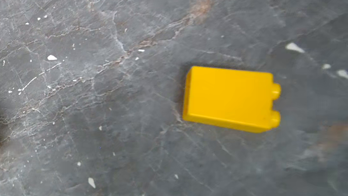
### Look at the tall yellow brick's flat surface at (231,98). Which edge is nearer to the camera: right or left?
left

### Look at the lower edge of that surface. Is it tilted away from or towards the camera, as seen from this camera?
towards

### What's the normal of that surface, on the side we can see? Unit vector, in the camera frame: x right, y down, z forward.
(0.17, -0.25, -0.95)

